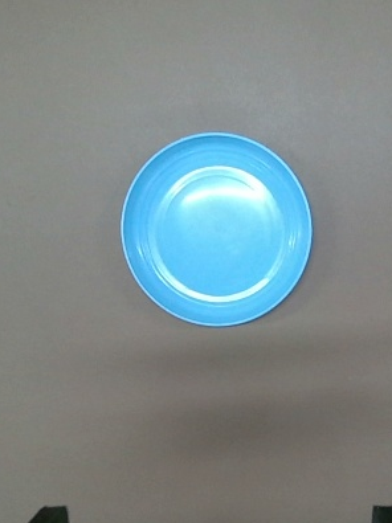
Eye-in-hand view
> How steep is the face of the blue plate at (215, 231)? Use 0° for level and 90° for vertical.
1 deg.
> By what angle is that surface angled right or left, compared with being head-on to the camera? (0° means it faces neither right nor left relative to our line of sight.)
5 deg left.
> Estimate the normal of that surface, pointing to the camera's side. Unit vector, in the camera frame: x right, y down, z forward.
(-0.12, 0.05, -0.99)
